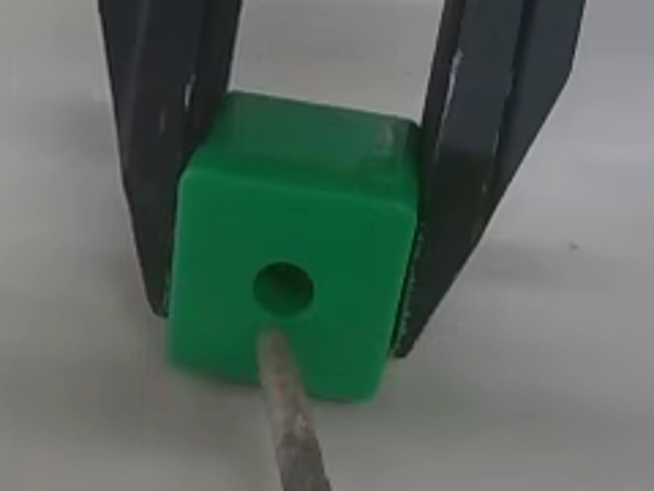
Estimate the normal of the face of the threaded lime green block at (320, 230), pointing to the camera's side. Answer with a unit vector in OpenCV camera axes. [-0.10, 0.41, -0.91]
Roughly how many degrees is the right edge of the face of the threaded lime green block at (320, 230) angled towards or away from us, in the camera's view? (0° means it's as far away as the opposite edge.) 6 degrees towards
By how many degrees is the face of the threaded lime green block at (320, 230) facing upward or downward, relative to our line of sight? 24 degrees down
